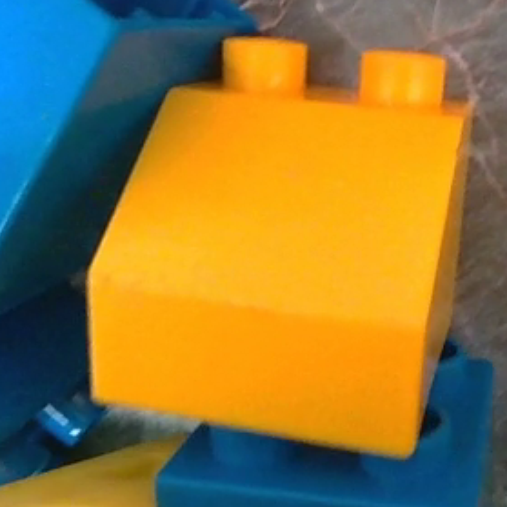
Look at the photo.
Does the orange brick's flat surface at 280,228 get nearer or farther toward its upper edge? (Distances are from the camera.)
farther

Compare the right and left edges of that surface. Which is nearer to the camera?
right

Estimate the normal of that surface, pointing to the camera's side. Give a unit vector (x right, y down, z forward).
x=-0.27, y=-0.40, z=-0.88

